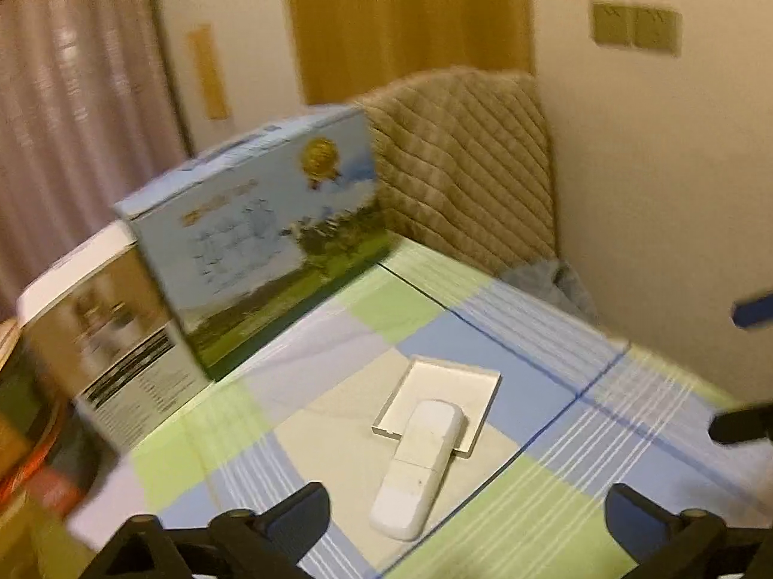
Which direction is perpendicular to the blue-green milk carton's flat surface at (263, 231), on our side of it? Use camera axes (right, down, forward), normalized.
(0.67, 0.30, -0.69)
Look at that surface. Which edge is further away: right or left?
Right
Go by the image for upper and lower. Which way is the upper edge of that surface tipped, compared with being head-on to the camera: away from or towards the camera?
Towards
